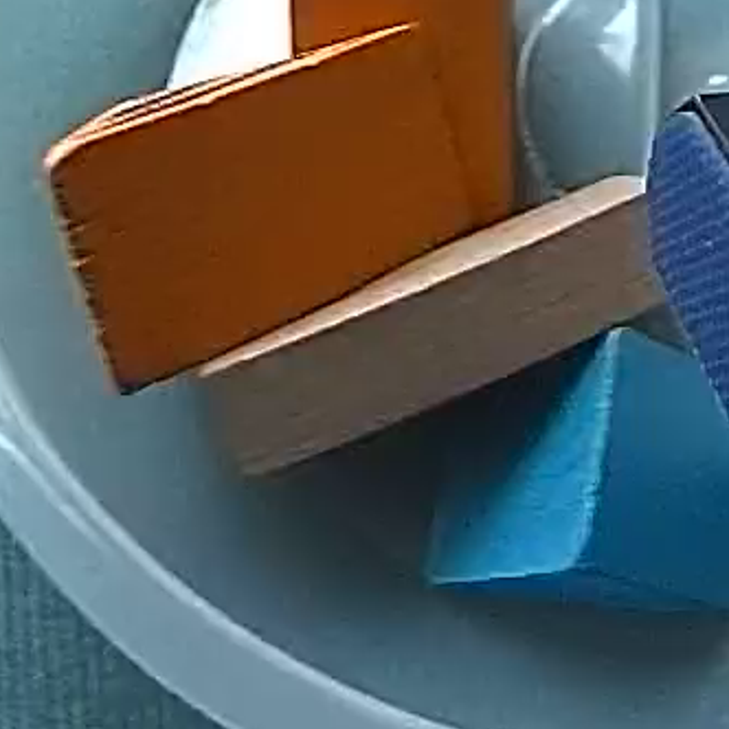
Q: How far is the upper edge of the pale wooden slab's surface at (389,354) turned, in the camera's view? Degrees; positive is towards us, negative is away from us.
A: 7
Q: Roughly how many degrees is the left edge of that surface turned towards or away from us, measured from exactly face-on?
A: towards by 6°
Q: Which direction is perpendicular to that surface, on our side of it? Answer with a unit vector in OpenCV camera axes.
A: (0.09, 0.13, -0.99)
